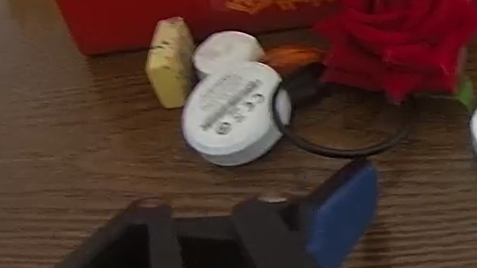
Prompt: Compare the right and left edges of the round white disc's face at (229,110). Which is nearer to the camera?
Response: right

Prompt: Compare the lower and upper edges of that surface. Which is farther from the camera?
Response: upper

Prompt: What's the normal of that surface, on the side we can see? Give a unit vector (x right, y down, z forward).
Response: [-0.41, -0.55, -0.72]

